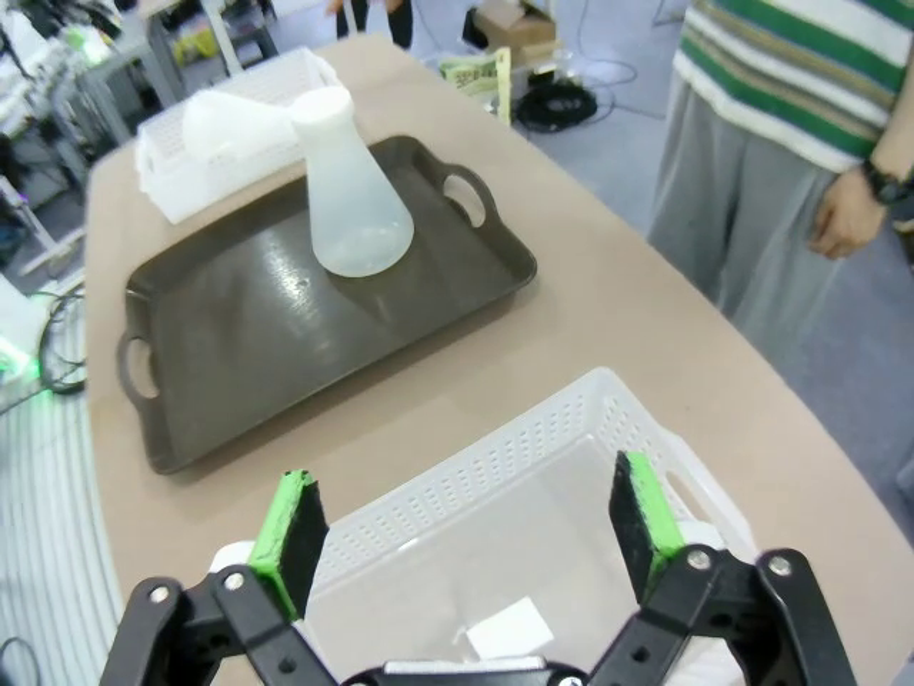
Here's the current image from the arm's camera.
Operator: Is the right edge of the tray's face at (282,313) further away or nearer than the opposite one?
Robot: Nearer
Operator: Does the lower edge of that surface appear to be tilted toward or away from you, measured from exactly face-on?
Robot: Toward
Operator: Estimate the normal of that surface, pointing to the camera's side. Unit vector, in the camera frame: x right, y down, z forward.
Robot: x=-0.11, y=-0.54, z=-0.83
